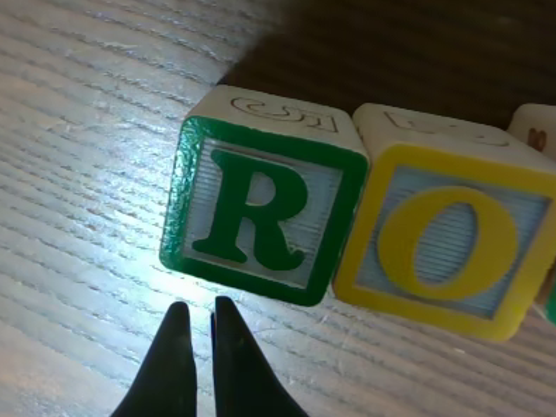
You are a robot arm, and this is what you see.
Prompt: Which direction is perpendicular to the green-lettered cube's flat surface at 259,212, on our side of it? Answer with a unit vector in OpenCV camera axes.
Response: (-0.02, 0.40, -0.92)

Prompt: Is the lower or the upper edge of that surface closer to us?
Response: upper

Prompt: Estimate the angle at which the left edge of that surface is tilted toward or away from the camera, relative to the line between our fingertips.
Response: 11° away

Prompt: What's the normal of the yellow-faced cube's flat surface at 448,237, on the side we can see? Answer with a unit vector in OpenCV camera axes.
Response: (-0.03, 0.39, -0.92)

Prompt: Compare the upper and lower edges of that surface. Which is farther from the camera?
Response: lower

